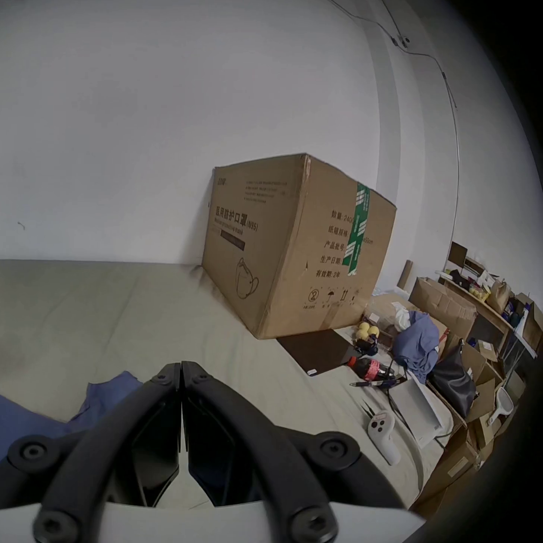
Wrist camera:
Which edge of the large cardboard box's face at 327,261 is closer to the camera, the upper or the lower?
Upper
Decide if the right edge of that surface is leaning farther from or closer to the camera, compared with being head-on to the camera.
Farther
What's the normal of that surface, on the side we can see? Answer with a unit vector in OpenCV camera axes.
x=0.52, y=0.38, z=-0.76
